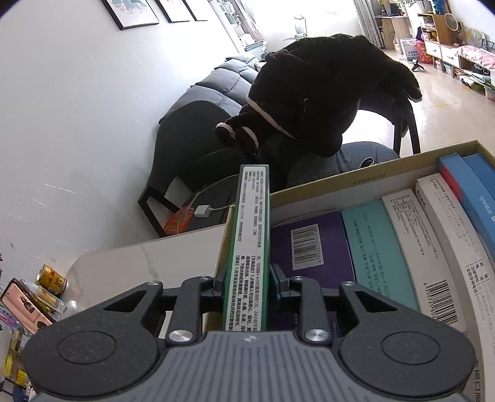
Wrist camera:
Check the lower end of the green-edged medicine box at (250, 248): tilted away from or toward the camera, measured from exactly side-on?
Toward.
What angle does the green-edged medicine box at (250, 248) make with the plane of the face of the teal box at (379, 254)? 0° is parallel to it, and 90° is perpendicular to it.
0 deg.
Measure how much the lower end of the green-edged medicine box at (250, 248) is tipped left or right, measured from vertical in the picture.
Left by 5 deg.
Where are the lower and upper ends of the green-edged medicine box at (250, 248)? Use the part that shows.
(242, 332) and (257, 164)
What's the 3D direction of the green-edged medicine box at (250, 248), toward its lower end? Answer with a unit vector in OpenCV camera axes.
(-0.08, 0.69, -0.72)
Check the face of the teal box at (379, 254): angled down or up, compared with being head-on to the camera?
Up.
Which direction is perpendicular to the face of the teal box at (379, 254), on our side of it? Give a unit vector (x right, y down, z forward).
(-0.44, -0.67, -0.60)
